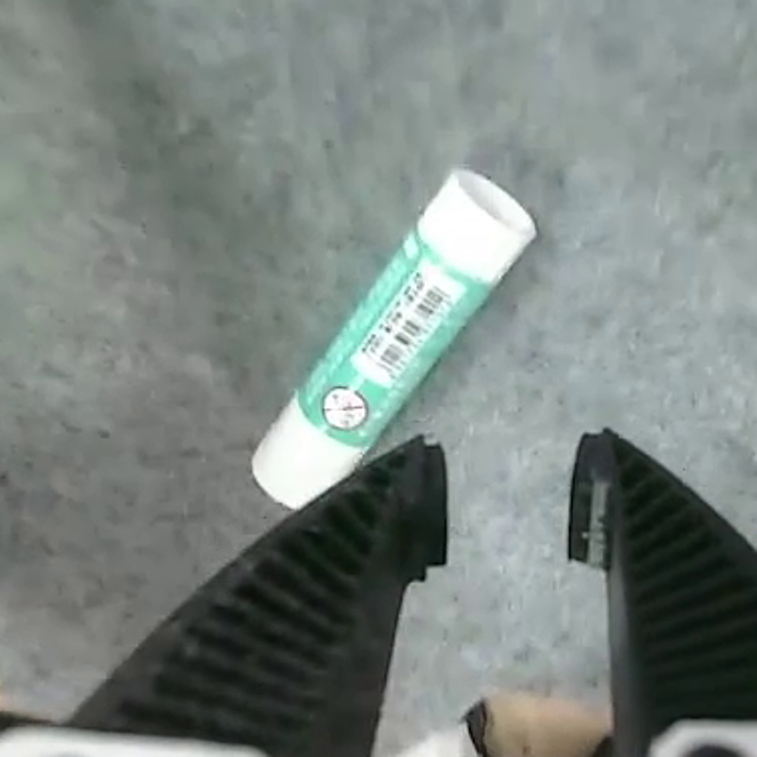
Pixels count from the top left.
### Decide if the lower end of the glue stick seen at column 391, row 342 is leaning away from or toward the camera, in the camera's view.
away

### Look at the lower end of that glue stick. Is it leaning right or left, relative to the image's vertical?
left

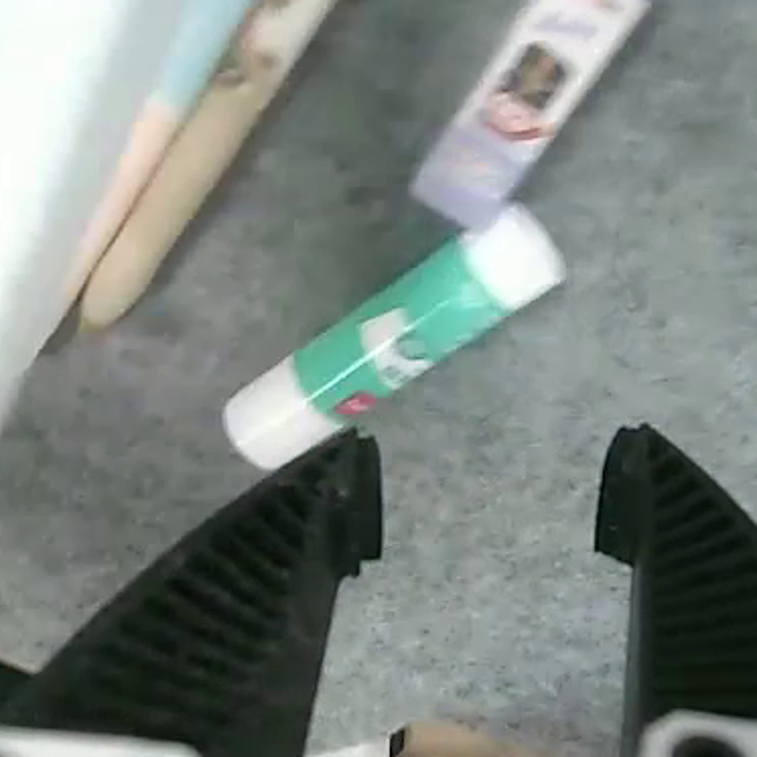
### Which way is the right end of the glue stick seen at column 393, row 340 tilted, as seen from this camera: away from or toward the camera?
toward

